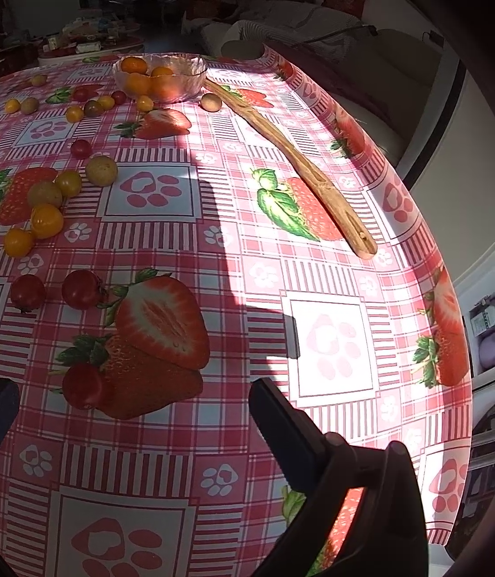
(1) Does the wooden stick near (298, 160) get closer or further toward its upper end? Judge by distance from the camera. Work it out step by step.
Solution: Ends: upper (204, 79); lower (370, 259)
Axis, lower to upper (right, down, forward): [-0.38, -0.85, 0.35]
Result: further
